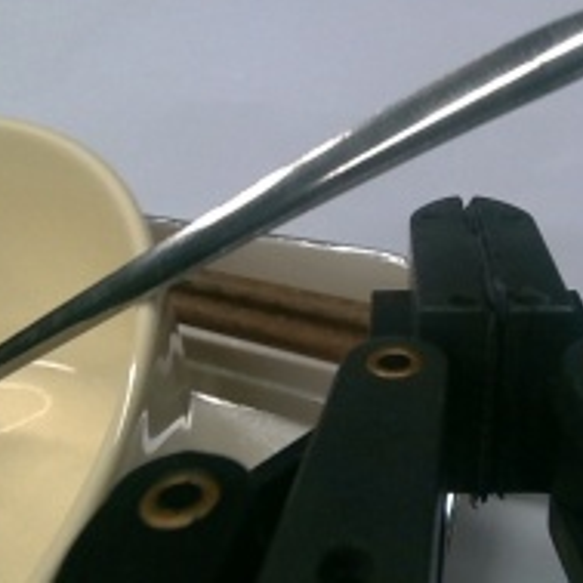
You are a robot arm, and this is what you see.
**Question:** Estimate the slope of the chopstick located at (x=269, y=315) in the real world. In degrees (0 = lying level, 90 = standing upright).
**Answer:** 7 deg

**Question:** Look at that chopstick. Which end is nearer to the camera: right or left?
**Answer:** right

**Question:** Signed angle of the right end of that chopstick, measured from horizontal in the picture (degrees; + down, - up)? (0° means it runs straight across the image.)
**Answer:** 12

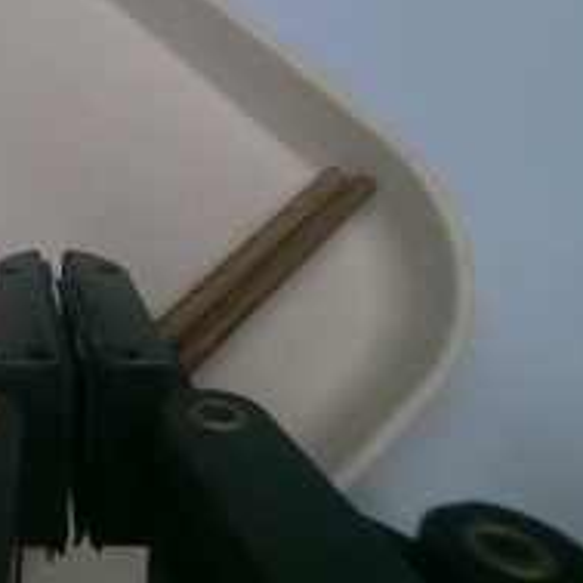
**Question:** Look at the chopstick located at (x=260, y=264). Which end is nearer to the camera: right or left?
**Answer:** left

